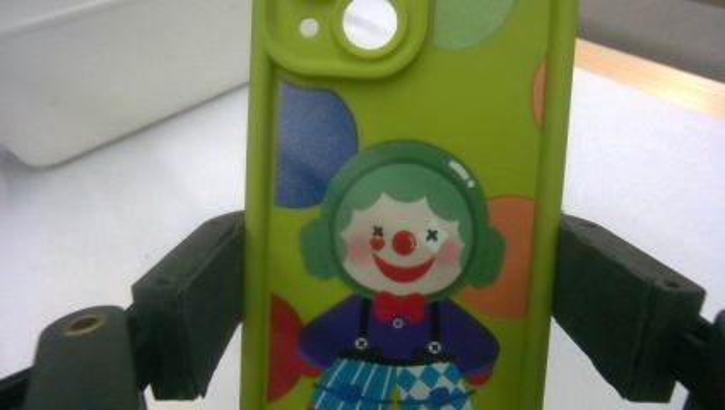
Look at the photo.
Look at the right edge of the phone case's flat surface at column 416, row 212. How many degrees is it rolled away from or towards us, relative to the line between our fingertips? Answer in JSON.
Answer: {"direction": "towards", "degrees": 1}
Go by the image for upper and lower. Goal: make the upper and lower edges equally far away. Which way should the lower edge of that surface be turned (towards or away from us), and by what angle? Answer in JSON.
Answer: {"turn": "towards", "degrees": 8}
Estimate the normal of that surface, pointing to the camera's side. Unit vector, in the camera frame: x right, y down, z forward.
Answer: [-0.01, 0.12, -0.99]
